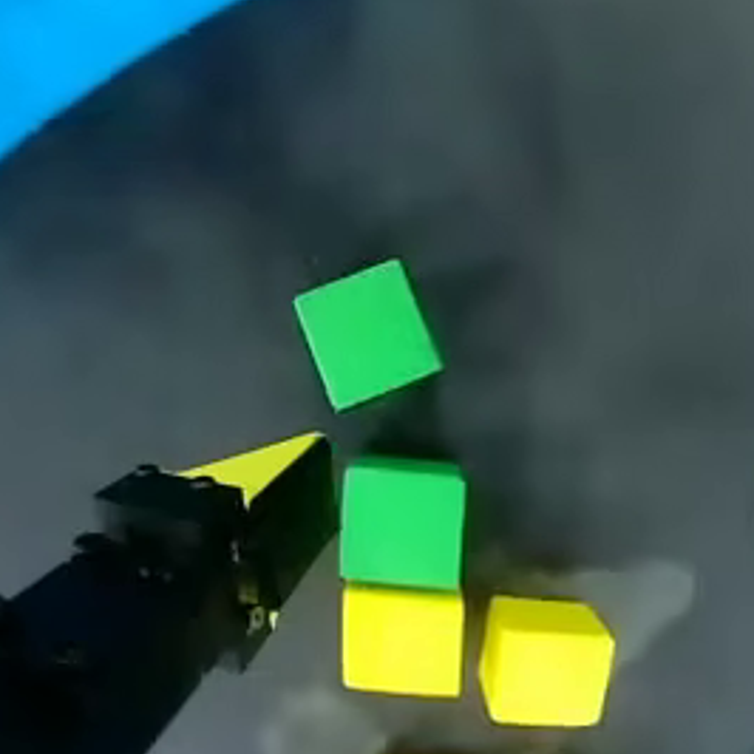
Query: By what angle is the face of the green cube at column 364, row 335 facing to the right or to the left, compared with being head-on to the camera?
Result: left by 7 degrees
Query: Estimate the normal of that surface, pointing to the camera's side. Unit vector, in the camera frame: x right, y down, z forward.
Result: x=-0.10, y=0.01, z=-1.00
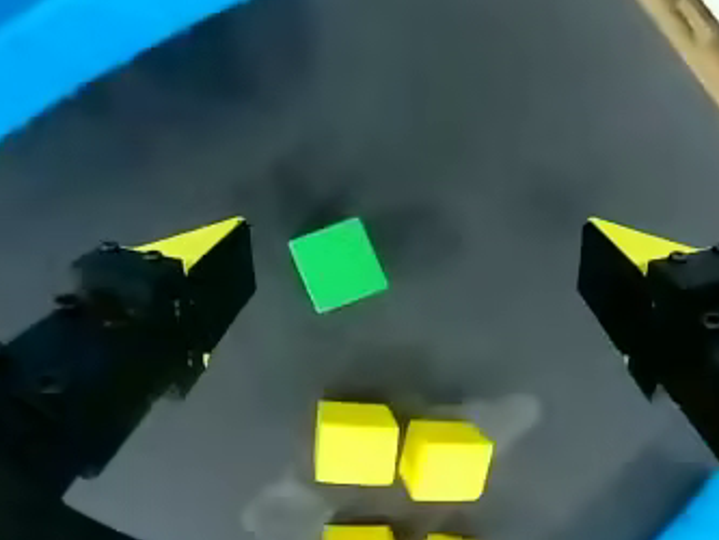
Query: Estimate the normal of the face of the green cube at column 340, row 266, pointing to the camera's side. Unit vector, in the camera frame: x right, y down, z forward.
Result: x=0.10, y=0.07, z=-0.99
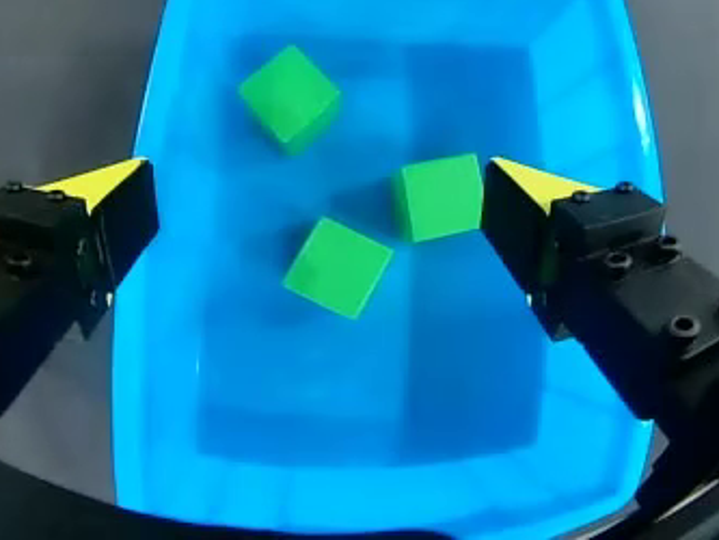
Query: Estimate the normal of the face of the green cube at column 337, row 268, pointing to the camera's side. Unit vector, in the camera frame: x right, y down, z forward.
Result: x=0.08, y=0.13, z=-0.99
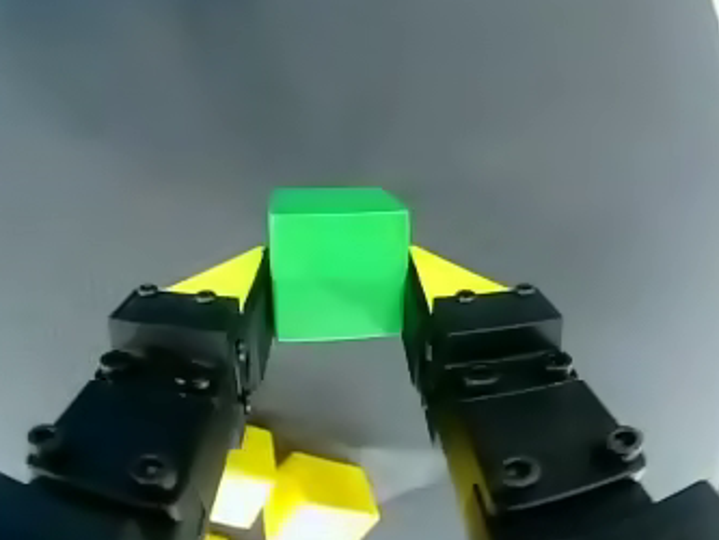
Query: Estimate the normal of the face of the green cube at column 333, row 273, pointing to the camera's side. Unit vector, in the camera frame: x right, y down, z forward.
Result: x=0.12, y=0.39, z=-0.91
